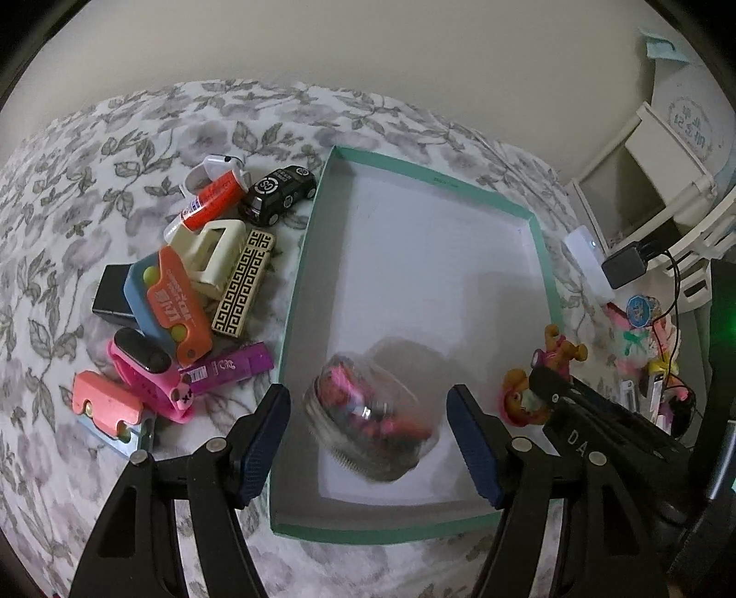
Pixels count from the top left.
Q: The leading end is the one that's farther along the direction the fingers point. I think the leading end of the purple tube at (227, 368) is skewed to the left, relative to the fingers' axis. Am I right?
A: no
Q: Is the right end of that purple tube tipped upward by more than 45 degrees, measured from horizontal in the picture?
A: no
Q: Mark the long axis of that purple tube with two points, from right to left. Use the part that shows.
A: (270, 352) and (184, 383)
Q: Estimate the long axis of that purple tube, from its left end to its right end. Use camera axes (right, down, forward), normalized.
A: (0.86, -0.29, 0.42)
